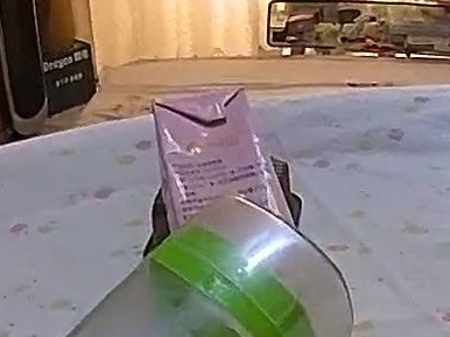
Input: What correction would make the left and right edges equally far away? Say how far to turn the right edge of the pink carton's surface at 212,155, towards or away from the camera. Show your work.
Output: Normal (right, down, forward): (-0.02, -0.74, -0.67)
Result: turn it 2° away from the camera
